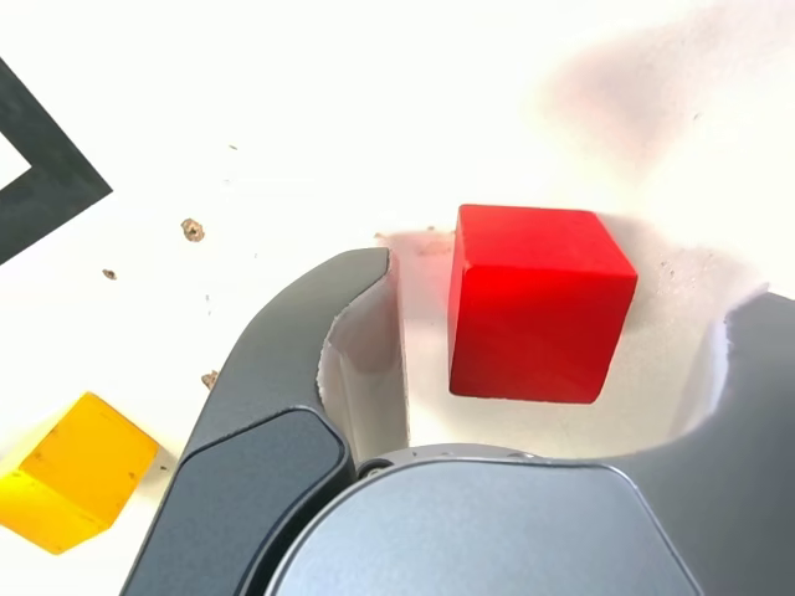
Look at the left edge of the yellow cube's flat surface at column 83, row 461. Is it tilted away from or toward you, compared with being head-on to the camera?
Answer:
Toward me
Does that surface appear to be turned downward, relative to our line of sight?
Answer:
No
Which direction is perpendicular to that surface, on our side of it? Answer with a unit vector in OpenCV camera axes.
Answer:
x=0.84, y=-0.40, z=-0.36
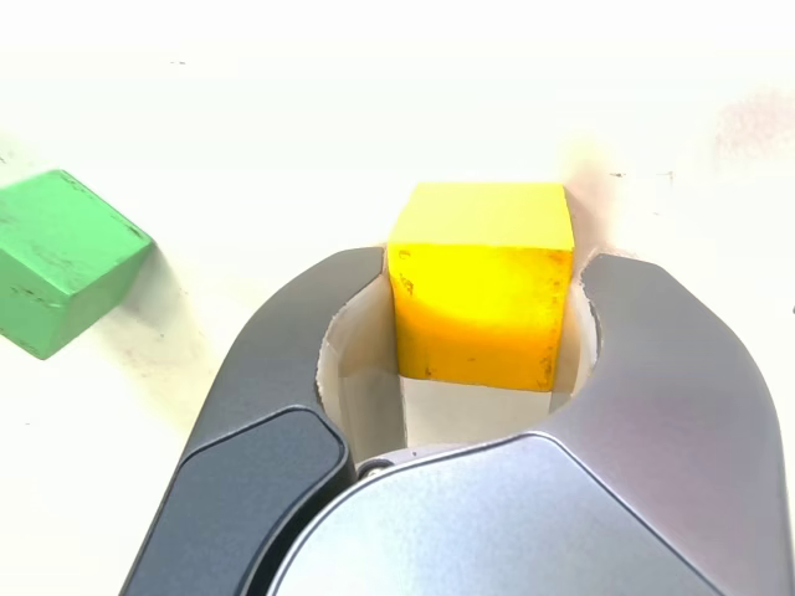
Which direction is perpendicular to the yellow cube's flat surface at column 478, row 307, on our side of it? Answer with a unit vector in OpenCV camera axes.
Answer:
x=-0.22, y=0.47, z=-0.86
